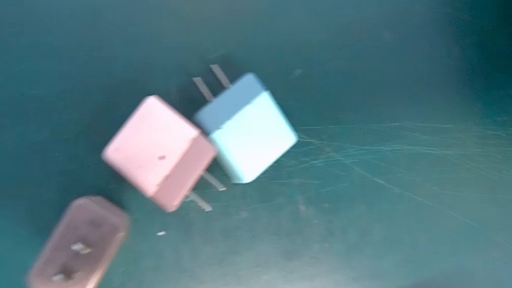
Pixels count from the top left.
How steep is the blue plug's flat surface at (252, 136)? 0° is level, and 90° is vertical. 2°.
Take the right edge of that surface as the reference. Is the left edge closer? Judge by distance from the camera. Yes.
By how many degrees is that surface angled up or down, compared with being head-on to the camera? 5° up.
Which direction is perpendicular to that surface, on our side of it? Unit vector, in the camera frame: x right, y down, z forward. x=0.33, y=-0.06, z=-0.94
